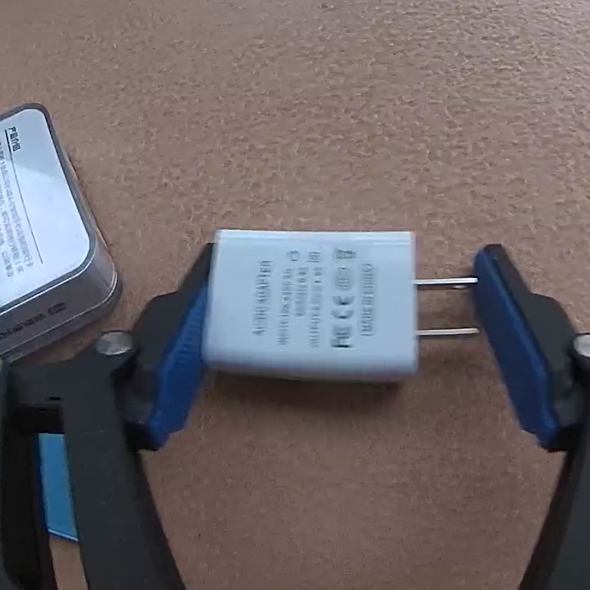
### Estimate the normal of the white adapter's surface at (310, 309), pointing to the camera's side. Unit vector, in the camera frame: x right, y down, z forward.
x=-0.15, y=-0.26, z=-0.95

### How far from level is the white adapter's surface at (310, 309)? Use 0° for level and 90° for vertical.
2°

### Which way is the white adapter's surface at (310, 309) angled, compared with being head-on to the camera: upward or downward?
up

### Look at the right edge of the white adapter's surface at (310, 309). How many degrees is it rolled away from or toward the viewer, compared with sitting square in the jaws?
3° toward

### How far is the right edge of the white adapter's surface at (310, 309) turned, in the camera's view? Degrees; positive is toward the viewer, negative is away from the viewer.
7

